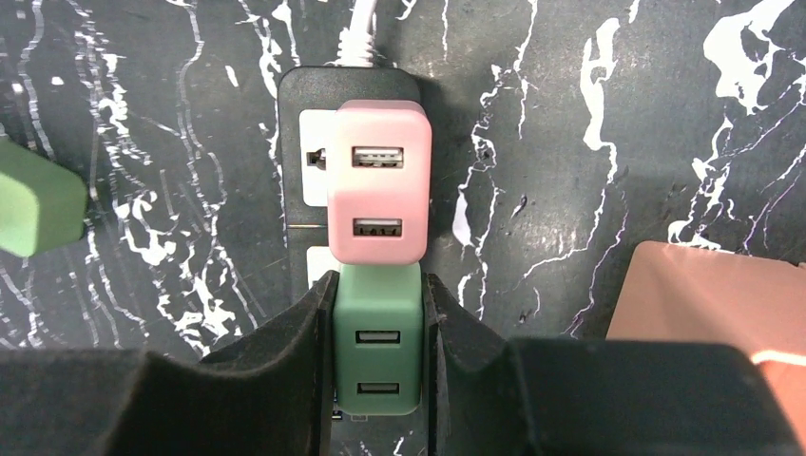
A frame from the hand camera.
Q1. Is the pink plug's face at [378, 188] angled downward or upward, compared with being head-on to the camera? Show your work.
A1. Normal (right, down, forward): (0.02, 0.34, -0.94)
Result: Downward

